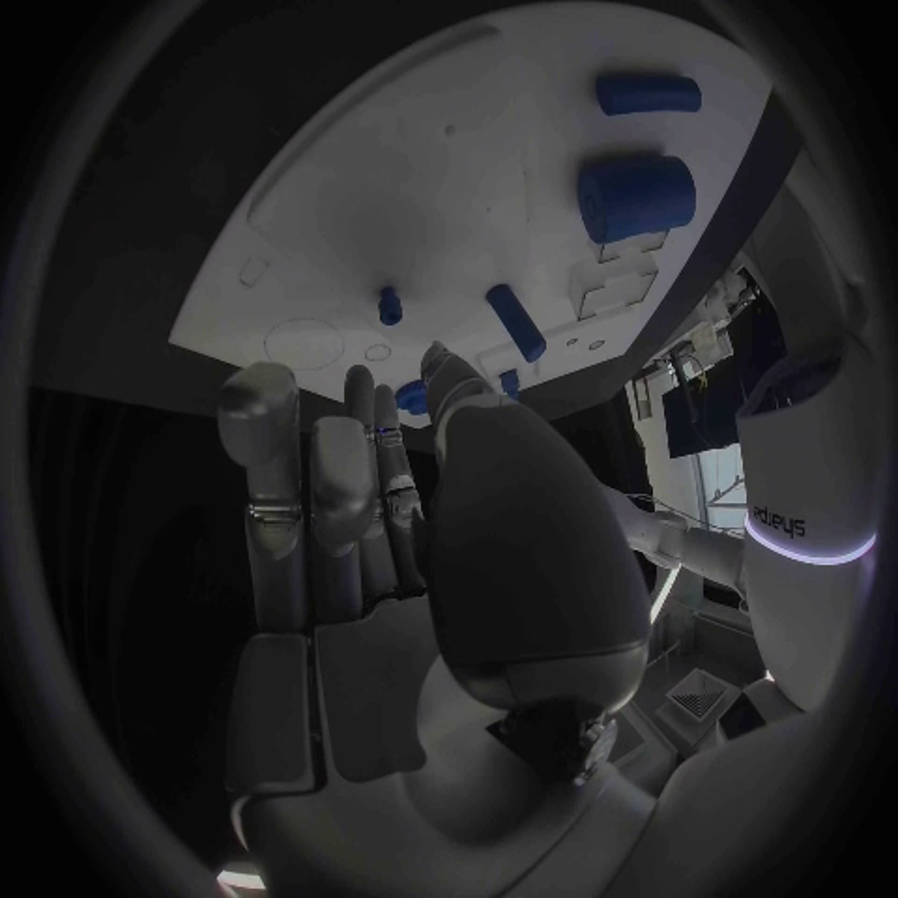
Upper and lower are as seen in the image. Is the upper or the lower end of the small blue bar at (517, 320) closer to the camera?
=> Lower.
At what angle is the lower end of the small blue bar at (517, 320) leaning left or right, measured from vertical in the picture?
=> 34° right.
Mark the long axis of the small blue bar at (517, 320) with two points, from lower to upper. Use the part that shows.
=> (540, 356) and (493, 286)
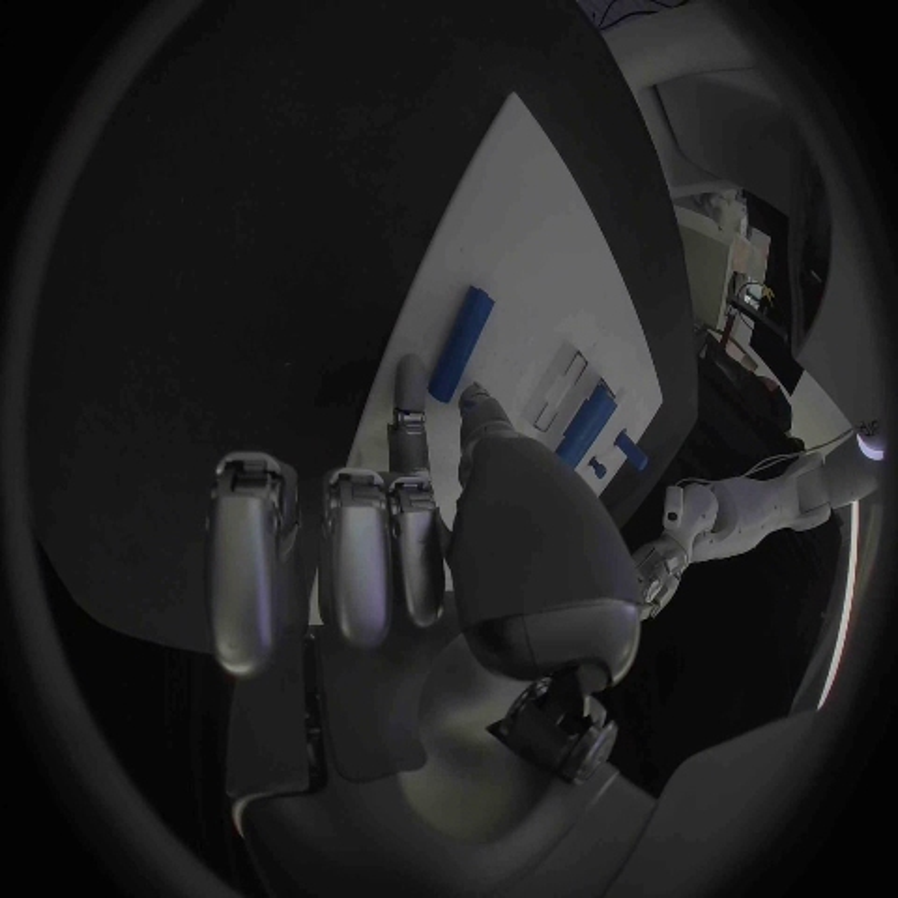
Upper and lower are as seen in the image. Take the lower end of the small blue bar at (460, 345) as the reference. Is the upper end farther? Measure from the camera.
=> No.
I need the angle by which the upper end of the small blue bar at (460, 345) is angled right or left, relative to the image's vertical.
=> 24° right.
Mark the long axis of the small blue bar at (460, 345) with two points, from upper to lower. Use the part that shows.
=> (484, 291) and (437, 399)
